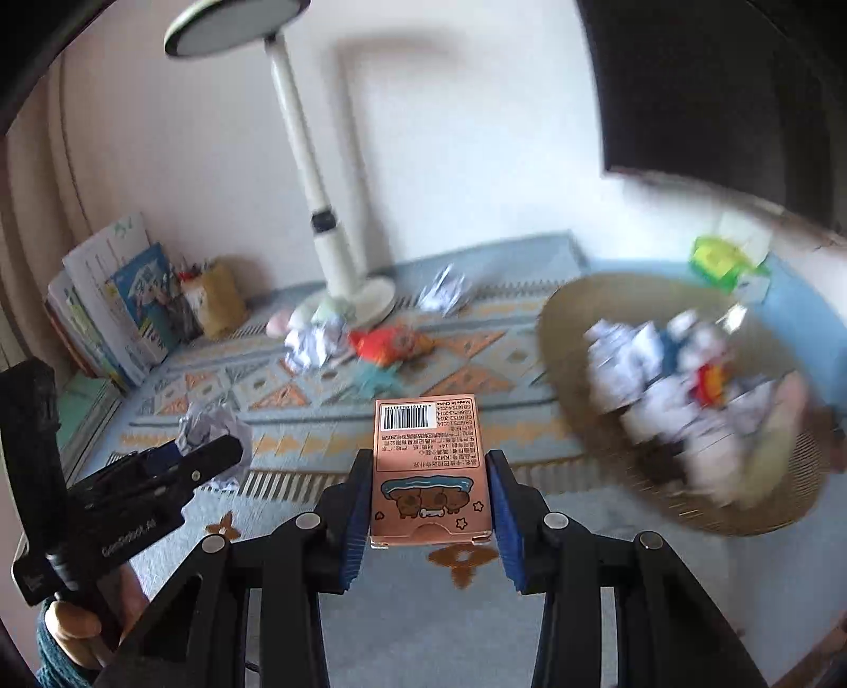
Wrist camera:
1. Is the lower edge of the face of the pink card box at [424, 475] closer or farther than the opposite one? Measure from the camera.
closer
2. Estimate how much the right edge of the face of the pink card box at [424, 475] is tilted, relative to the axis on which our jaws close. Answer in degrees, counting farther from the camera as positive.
-3
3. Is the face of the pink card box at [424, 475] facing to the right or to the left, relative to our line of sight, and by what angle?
3 deg left
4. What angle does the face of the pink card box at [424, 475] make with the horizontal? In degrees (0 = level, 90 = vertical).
16 deg
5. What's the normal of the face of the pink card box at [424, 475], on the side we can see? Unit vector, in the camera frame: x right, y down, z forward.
[-0.06, -0.63, -0.77]
